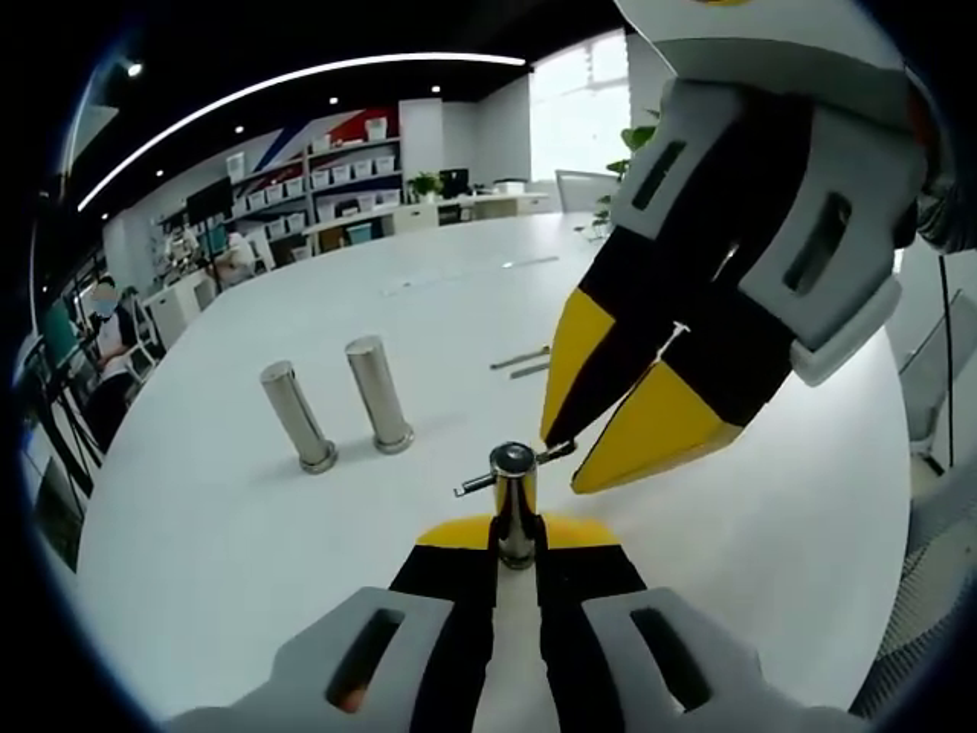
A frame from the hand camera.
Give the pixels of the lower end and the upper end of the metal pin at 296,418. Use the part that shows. 326,469 and 270,365
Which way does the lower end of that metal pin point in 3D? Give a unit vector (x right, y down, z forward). (0.09, 0.84, 0.54)
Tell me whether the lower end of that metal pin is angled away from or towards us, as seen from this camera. away
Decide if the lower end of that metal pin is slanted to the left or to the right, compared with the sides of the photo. right
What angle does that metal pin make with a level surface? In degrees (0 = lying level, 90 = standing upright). 89 deg
